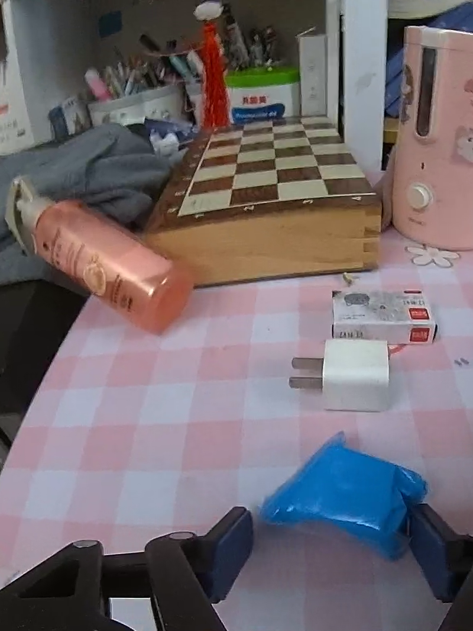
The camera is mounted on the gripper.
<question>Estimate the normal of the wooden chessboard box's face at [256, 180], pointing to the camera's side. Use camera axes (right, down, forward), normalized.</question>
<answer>[-0.16, -0.78, -0.60]</answer>
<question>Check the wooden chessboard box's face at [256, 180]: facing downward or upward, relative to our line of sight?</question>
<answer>up</answer>
